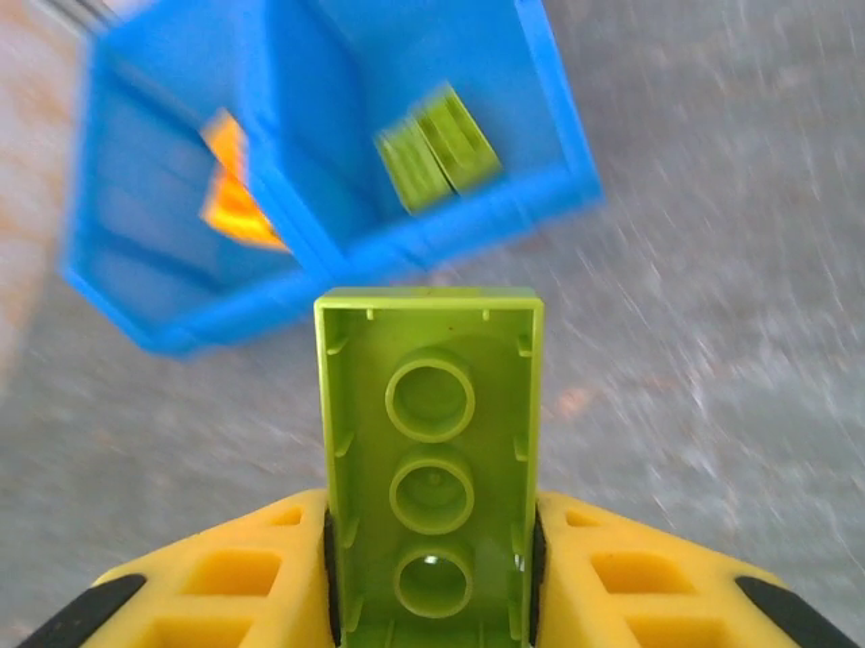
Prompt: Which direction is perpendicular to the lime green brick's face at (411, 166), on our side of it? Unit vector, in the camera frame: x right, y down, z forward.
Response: (-0.54, -0.15, -0.83)

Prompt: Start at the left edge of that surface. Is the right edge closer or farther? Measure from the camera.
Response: Closer

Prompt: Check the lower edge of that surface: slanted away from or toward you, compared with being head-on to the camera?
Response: Toward me

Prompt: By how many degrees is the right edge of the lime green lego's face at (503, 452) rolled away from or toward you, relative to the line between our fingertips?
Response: 3 degrees toward me

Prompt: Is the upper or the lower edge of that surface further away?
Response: The lower edge

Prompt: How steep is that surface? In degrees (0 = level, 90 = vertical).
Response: 32 degrees

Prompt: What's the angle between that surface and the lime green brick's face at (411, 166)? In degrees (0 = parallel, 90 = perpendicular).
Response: 34 degrees

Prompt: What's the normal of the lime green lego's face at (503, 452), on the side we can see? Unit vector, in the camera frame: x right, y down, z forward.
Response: (-0.06, 0.15, -0.99)

